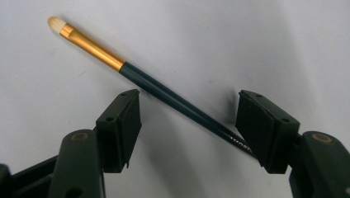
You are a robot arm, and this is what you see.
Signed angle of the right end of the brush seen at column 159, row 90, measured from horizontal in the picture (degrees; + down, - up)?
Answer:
33
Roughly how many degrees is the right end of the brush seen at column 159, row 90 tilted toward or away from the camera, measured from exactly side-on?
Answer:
7 deg away
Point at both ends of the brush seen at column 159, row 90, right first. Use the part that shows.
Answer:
column 256, row 154 and column 48, row 19
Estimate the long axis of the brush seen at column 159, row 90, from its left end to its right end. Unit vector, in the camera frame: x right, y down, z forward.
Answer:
[0.83, 0.54, 0.17]
